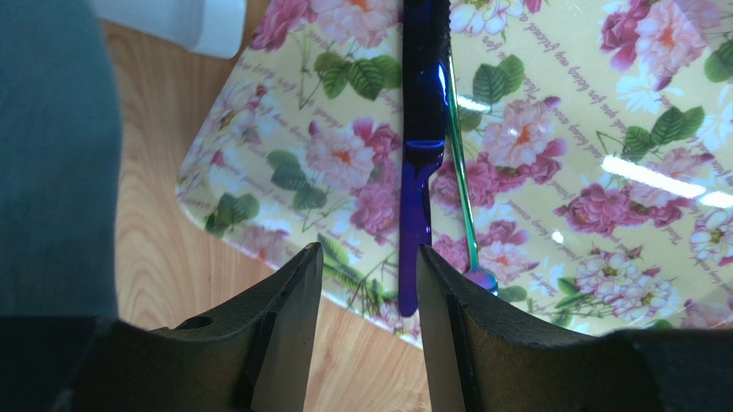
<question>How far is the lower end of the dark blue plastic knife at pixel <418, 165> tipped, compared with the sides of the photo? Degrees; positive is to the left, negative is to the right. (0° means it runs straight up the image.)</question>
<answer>5</answer>
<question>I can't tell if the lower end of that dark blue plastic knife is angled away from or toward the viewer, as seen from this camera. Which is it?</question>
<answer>away from the viewer</answer>
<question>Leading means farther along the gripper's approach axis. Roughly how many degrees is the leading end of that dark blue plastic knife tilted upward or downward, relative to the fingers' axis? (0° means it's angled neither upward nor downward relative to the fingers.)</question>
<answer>72 deg upward</answer>
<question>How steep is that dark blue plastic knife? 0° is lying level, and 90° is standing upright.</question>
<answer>0 deg</answer>
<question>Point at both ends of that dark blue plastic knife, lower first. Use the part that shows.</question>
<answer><404, 316> and <434, 0></answer>
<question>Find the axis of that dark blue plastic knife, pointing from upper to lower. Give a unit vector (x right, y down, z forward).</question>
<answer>(-0.01, 0.85, 0.52)</answer>
